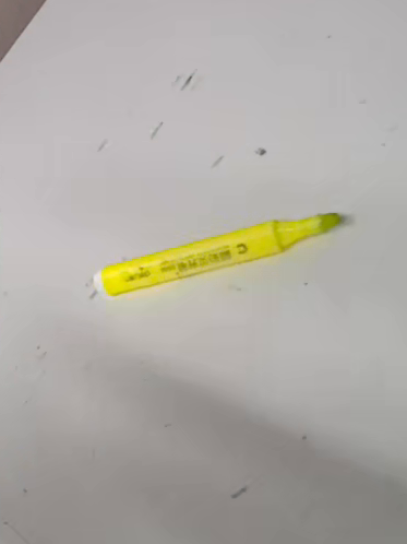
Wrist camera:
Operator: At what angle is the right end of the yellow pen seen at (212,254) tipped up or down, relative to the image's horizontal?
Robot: Up by 15 degrees
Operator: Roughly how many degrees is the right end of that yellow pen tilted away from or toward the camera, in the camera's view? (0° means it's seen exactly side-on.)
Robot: Toward by 19 degrees
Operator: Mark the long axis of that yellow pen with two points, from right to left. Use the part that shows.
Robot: (343,218) and (97,285)
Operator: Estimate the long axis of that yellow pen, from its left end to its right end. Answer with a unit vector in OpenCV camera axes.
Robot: [0.92, -0.20, -0.33]
